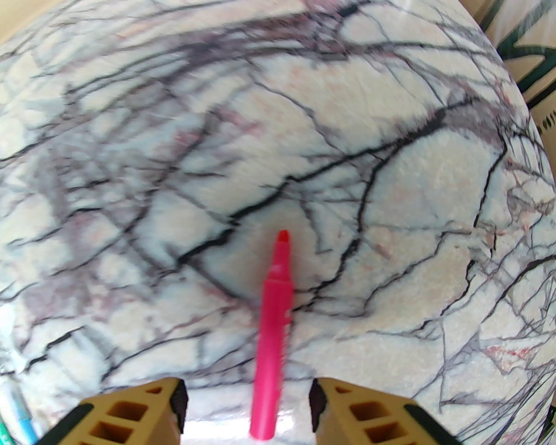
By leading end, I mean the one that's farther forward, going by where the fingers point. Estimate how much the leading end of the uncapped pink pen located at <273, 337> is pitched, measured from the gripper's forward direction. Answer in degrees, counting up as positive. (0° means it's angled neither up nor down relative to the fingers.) 52
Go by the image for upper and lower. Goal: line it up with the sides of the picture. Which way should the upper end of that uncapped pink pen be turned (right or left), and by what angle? Turn it 6 degrees left
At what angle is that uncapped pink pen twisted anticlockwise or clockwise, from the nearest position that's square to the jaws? 7 degrees clockwise
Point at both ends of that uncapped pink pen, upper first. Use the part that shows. <282, 229> and <261, 440>
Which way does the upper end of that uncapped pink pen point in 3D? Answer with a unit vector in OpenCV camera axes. x=0.07, y=-0.98, z=0.20
